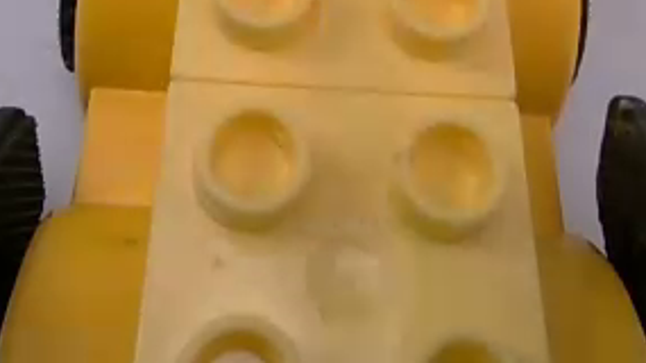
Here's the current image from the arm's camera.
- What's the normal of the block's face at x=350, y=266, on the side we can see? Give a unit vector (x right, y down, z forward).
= x=0.03, y=-0.41, z=-0.91
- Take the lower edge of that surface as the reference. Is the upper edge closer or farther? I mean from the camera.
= Farther
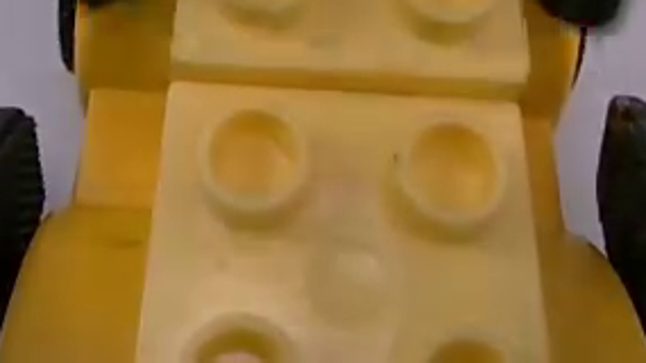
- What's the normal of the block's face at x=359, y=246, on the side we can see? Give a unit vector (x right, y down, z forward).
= x=0.04, y=-0.23, z=-0.97
